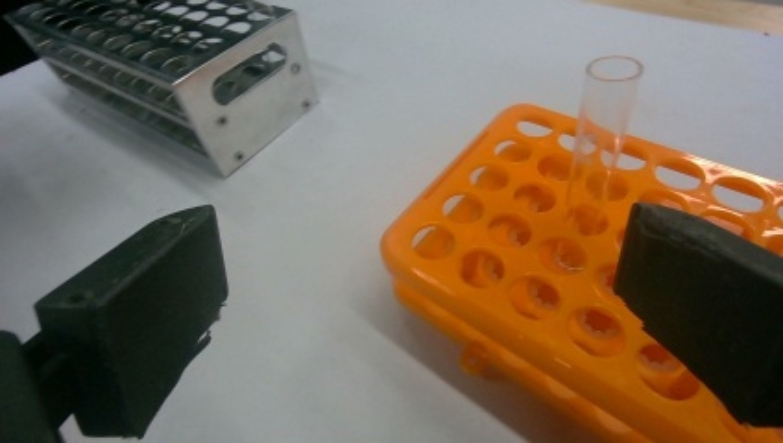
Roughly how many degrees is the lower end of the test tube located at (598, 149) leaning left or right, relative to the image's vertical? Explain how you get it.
Ends: lower (582, 234); upper (615, 56)
Result: 10 degrees left
